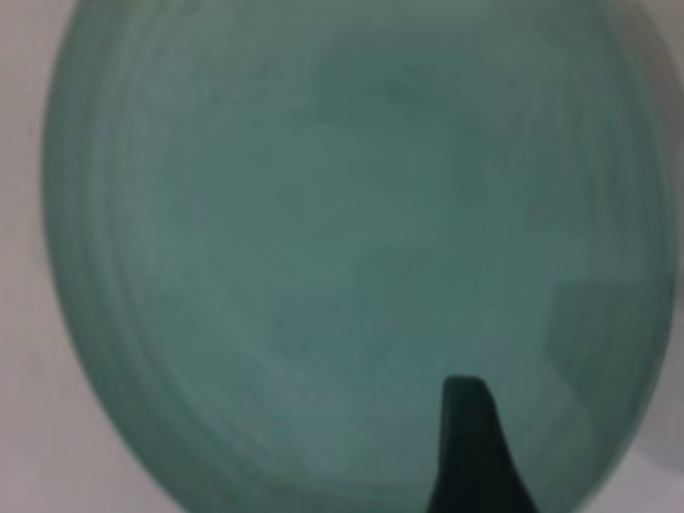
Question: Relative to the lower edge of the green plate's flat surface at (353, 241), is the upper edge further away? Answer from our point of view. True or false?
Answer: False

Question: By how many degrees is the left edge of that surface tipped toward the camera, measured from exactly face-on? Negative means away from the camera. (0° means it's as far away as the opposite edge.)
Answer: -30

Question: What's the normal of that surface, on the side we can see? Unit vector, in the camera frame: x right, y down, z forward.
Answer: x=-0.51, y=0.16, z=-0.84

